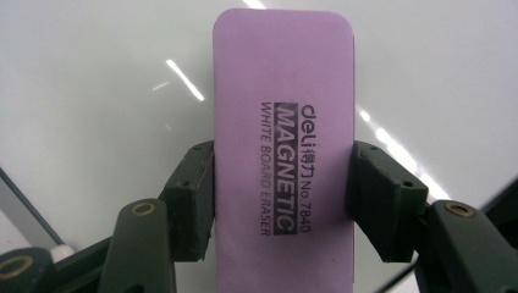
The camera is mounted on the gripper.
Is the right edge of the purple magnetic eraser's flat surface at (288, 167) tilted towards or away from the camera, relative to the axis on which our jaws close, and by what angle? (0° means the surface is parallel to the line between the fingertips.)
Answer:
away by 1 deg
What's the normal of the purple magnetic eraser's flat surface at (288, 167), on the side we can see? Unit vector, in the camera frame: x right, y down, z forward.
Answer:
(0.03, 0.06, -1.00)
